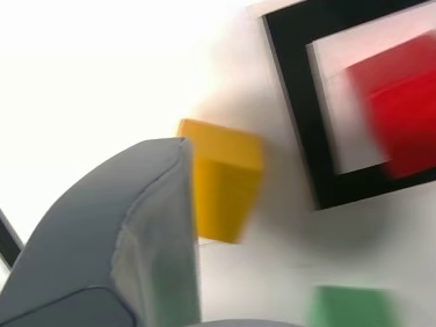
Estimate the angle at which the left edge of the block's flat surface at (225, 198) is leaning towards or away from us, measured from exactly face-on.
1° towards us

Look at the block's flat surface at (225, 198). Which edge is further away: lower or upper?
The lower edge

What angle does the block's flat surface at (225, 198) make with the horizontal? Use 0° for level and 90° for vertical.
2°

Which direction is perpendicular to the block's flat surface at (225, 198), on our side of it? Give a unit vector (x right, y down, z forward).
(0.01, 0.42, -0.91)

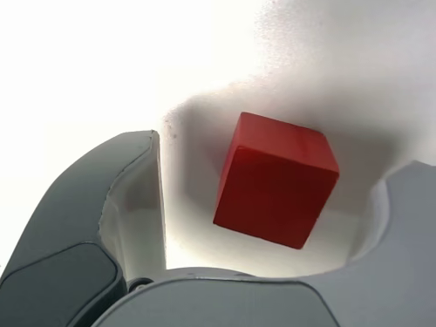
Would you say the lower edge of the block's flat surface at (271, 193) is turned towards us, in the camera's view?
No

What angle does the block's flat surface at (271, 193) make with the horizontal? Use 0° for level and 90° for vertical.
3°

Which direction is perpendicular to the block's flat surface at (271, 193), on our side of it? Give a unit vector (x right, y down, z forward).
(-0.08, 0.43, -0.90)

